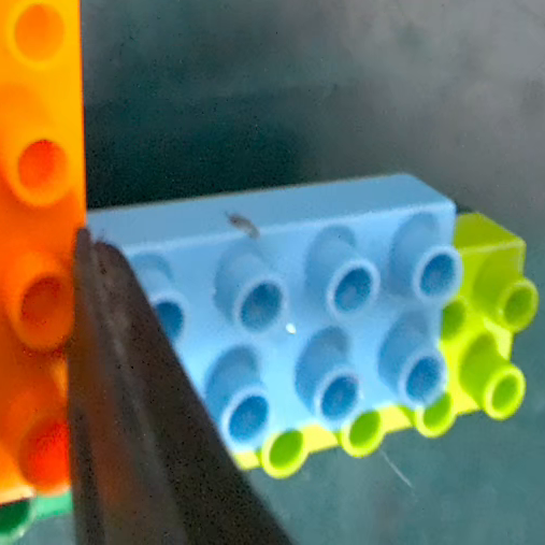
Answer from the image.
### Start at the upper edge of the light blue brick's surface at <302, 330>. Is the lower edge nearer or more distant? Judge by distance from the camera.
more distant

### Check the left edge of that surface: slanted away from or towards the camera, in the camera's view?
towards the camera

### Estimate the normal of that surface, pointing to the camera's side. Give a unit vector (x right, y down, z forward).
x=0.60, y=0.40, z=-0.69

